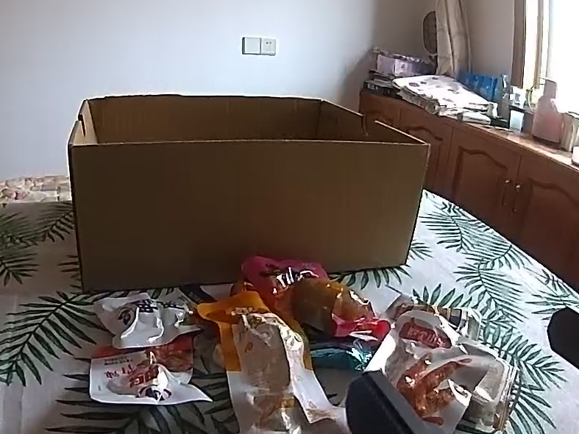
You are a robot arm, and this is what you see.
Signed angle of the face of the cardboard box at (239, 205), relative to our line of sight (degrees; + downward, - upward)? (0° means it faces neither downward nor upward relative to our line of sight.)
25
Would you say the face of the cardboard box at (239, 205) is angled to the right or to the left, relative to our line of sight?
to the right
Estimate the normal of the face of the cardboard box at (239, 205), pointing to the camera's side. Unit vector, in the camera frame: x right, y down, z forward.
(0.36, 0.43, -0.83)
